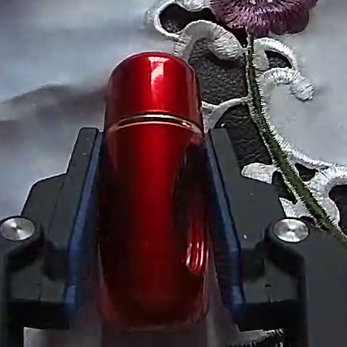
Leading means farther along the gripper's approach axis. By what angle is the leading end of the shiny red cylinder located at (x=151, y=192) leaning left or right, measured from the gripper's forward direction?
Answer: 1° right
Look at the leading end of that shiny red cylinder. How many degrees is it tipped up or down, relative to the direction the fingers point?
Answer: 33° up
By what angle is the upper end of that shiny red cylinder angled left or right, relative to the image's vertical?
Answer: 0°
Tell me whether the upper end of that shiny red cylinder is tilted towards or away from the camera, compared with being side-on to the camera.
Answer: away from the camera
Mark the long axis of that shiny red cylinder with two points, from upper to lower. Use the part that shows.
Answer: (x=152, y=52) and (x=150, y=330)
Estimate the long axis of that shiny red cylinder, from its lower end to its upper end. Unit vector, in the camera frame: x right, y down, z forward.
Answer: [-0.02, -0.92, 0.39]
